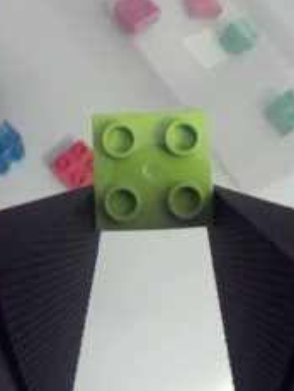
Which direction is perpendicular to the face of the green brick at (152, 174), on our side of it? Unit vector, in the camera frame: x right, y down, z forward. (-0.07, 0.11, -0.99)
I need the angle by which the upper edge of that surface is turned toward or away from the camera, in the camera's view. 3° toward the camera.
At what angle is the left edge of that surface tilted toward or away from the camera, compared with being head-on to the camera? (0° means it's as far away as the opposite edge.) 3° away from the camera.
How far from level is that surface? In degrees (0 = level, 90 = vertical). 25°.
